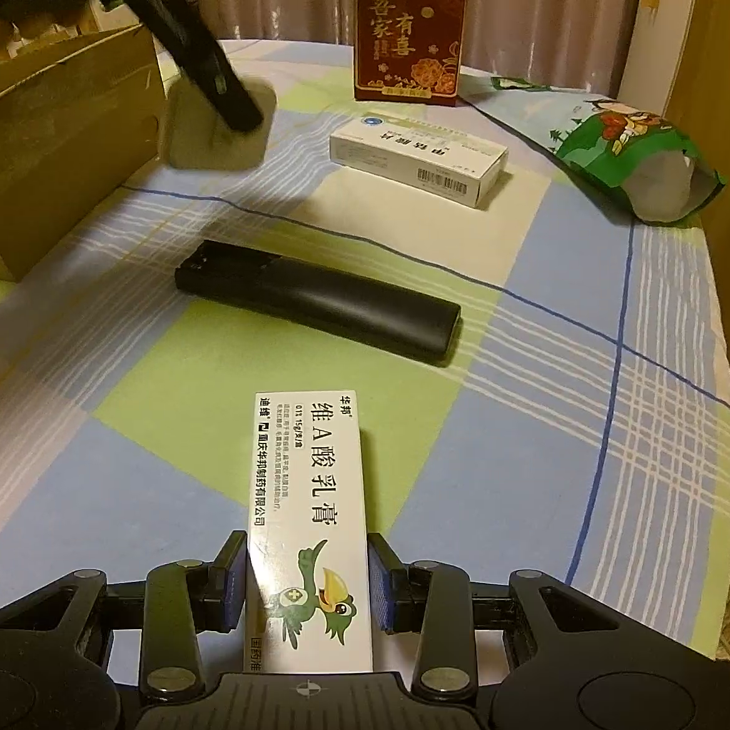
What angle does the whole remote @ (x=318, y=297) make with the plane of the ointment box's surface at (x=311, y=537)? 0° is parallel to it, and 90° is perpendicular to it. 1 deg
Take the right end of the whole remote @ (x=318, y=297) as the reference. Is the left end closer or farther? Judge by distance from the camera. farther
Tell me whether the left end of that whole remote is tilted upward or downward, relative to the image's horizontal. upward
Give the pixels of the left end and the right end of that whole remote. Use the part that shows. (x=177, y=261) and (x=456, y=342)
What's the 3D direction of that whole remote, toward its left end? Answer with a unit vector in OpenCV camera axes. x=-0.93, y=-0.32, z=0.18
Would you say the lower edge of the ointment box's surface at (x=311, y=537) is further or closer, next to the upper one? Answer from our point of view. closer
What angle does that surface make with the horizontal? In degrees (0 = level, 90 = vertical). 3 deg
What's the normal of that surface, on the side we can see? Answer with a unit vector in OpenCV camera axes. x=0.05, y=-0.66, z=-0.75
